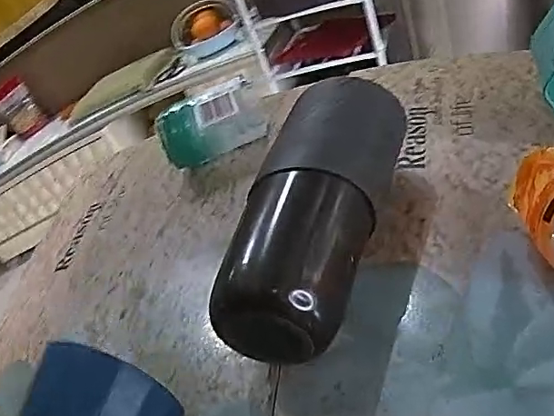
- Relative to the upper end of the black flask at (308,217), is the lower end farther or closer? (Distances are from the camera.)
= Closer.
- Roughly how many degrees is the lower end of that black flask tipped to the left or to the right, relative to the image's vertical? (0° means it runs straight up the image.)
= 20 degrees left.
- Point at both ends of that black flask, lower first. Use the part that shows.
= (261,362) and (367,79)
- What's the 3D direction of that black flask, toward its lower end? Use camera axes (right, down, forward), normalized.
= [-0.28, 0.77, -0.58]
